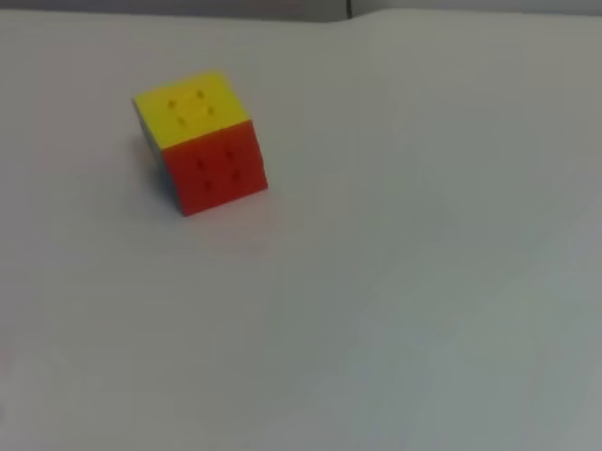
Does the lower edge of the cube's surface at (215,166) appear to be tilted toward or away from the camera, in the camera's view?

Away.

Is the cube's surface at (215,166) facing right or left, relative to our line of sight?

Right.

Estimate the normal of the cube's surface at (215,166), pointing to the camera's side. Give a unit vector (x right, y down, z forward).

x=0.36, y=0.61, z=-0.71

